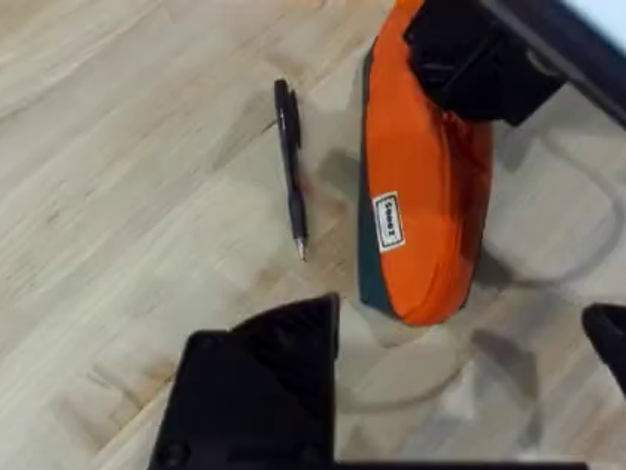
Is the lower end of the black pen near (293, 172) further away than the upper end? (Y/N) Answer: N
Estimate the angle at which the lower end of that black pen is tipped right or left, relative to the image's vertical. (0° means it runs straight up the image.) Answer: 6 degrees right.
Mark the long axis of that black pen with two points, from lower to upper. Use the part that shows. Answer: (301, 260) and (283, 79)
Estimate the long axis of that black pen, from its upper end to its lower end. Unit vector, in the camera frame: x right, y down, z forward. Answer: (0.10, 0.94, -0.32)
